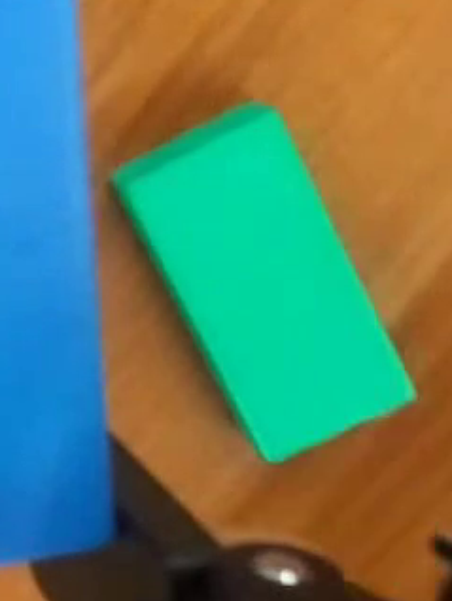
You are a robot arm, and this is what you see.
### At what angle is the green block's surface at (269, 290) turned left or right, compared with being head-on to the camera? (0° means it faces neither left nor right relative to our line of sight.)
12 degrees right

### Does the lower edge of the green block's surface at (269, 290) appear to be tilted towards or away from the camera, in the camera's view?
away

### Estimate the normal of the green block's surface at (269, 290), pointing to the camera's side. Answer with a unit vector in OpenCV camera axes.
(0.17, 0.31, -0.94)

